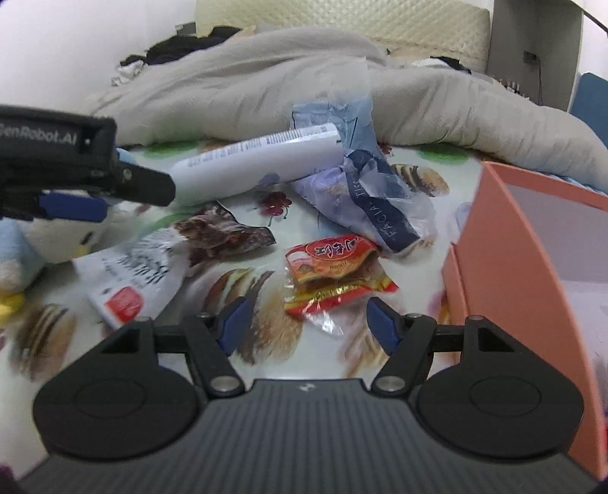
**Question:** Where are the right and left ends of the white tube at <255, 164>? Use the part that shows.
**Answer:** <341, 141> and <171, 192>

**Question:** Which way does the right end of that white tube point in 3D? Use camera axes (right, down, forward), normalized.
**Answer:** [0.96, -0.28, 0.02]

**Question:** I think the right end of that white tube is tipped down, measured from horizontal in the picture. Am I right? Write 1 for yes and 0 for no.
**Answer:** 0

